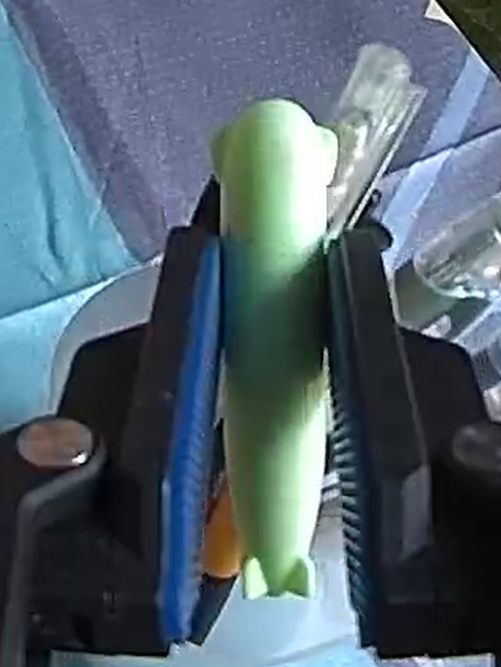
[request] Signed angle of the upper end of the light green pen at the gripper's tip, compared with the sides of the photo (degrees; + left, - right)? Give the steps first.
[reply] Ends: upper [269, 99]; lower [281, 595]
Result: 1
